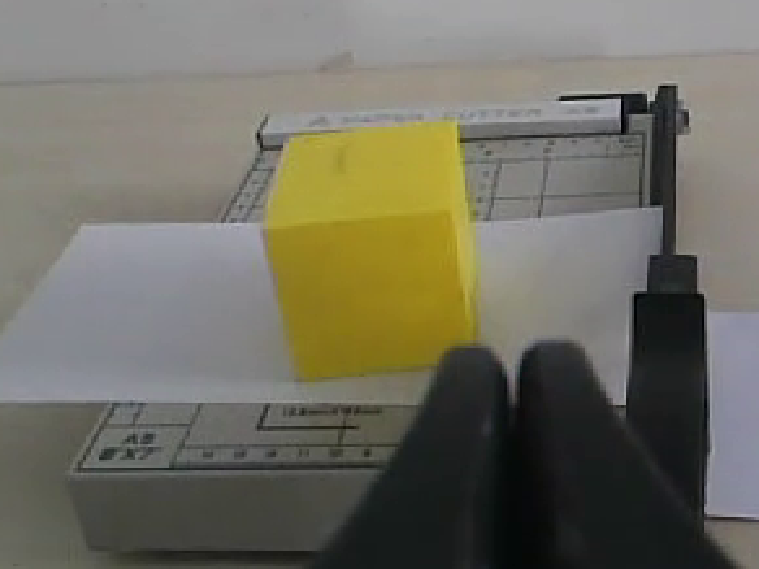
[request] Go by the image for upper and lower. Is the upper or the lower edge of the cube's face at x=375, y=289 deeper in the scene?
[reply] The lower edge
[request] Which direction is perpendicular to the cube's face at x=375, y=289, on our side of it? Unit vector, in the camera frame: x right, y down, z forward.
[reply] (-0.04, 0.58, -0.81)
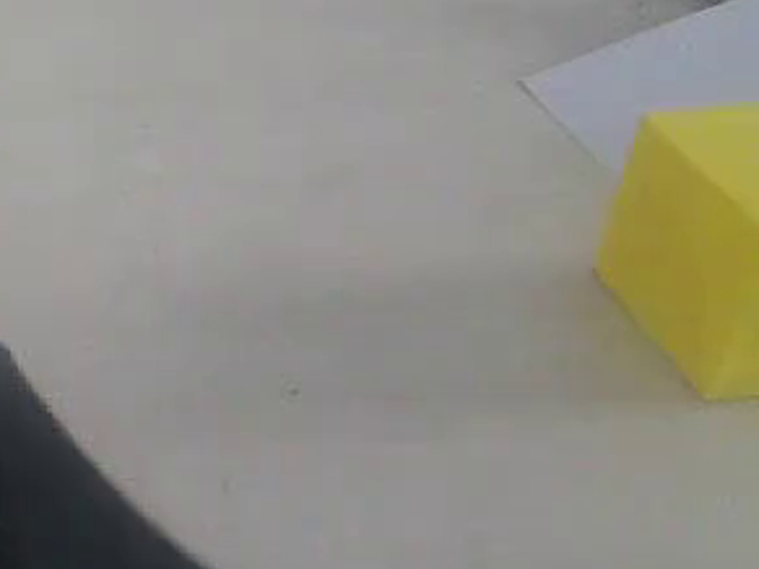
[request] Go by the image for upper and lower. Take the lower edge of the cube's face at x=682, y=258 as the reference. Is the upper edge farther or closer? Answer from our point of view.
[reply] Closer
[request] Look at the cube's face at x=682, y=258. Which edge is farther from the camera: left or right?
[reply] The left edge
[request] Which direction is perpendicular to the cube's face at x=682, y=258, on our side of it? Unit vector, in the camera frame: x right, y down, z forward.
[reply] (-0.90, 0.15, -0.40)
